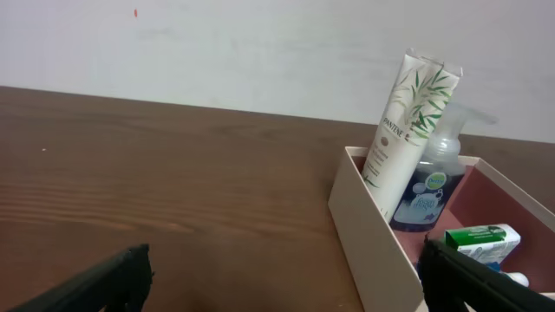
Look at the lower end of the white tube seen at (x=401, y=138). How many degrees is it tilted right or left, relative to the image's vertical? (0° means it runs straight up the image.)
22° left
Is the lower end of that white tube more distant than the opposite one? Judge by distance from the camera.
Yes
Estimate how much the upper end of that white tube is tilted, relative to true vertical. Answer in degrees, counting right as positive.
-1
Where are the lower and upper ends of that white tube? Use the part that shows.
(x=370, y=214) and (x=435, y=54)
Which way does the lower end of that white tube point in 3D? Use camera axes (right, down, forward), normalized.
(-0.16, 0.87, 0.46)
